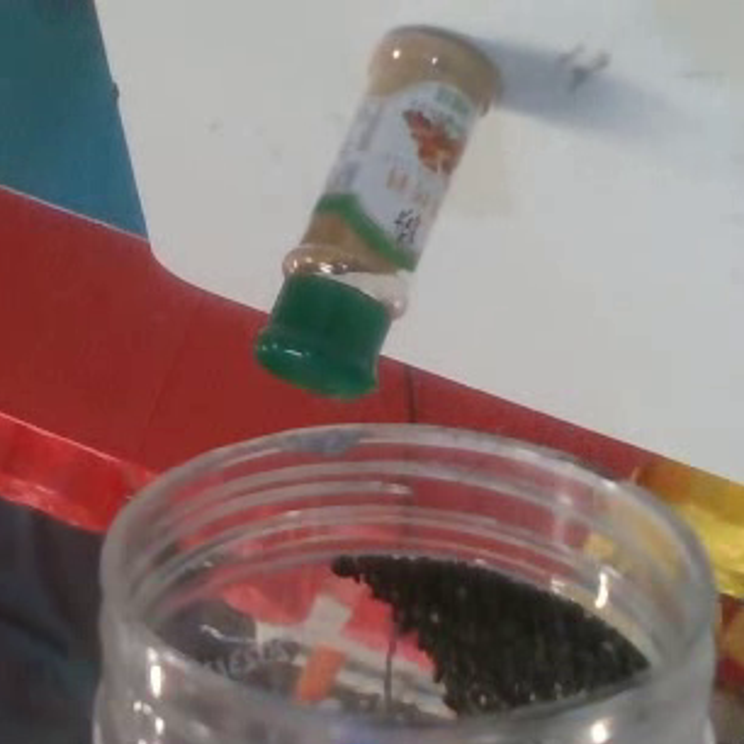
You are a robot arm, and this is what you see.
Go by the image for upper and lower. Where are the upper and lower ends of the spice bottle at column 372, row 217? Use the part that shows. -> column 443, row 32 and column 306, row 388
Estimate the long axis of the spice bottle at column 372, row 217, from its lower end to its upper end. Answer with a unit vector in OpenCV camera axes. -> [0.33, -0.91, 0.26]
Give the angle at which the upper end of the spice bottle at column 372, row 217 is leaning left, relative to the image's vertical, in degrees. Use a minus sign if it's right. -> -21
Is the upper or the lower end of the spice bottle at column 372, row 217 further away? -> Upper.
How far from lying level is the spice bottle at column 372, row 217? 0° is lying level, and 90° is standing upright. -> 87 deg.
